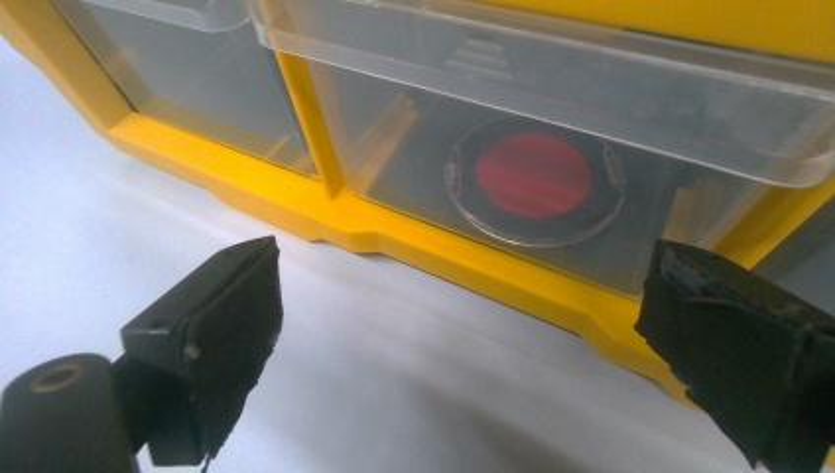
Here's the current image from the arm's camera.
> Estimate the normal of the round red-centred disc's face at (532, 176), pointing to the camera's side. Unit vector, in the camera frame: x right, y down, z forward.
[-0.47, 0.76, -0.45]
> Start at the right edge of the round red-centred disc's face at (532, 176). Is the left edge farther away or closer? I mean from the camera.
farther away
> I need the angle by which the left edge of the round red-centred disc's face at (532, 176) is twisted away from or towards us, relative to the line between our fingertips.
away from us by 28°
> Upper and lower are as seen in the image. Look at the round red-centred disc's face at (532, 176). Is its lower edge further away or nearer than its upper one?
further away
